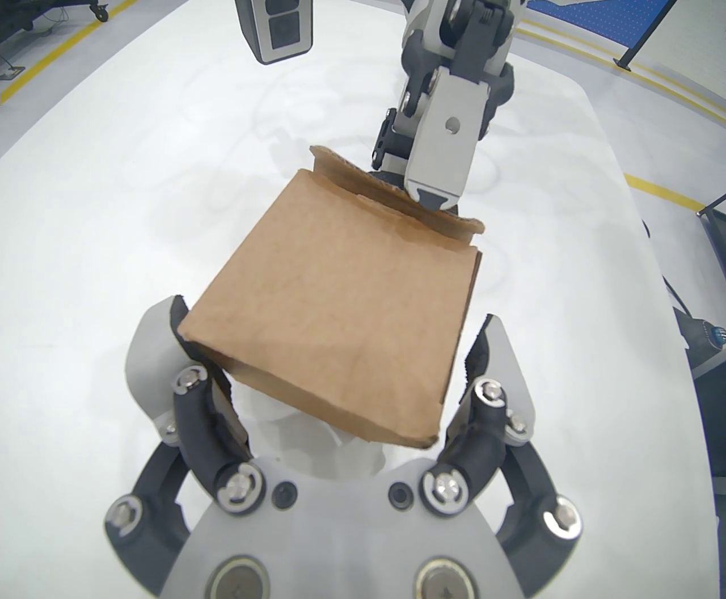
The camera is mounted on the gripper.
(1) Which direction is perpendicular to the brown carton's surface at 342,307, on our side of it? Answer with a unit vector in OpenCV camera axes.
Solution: [0.21, -0.46, -0.86]
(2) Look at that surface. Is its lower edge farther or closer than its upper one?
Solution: Closer.
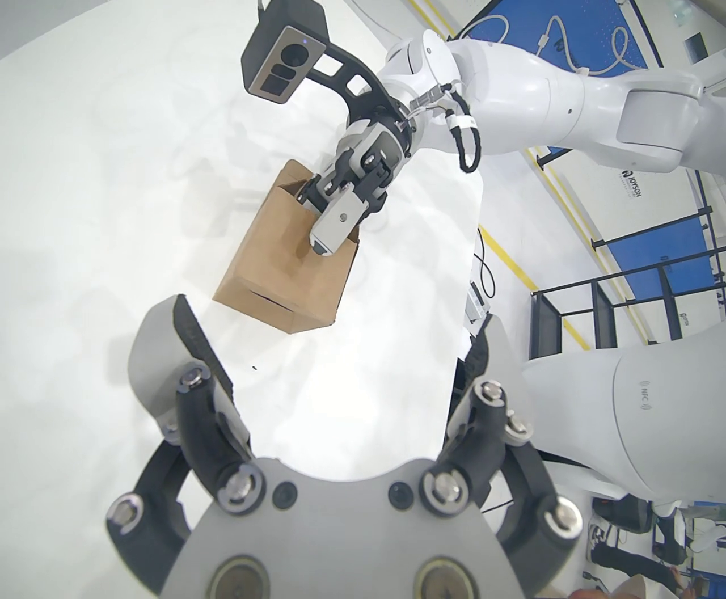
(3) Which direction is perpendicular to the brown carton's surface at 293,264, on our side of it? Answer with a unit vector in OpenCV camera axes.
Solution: [0.61, -0.12, -0.78]
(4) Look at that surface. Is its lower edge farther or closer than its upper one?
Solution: Closer.
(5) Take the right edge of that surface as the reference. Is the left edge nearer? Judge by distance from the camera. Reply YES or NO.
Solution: YES
